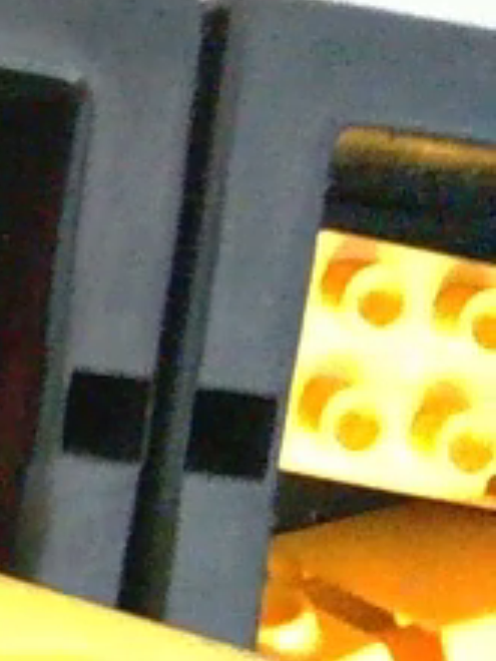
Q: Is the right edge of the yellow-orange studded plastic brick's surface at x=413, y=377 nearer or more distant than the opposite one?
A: more distant
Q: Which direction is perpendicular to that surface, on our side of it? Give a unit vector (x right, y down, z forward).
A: (0.57, 0.15, -0.81)
